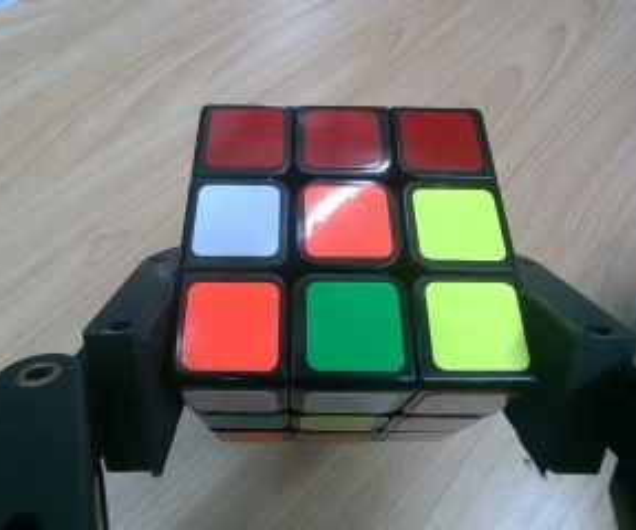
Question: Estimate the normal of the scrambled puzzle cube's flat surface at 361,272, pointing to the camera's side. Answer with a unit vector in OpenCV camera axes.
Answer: x=0.05, y=-0.42, z=-0.91

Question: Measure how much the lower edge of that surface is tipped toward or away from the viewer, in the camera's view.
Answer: Toward by 24°

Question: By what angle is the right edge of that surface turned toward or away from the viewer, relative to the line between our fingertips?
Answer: 0°

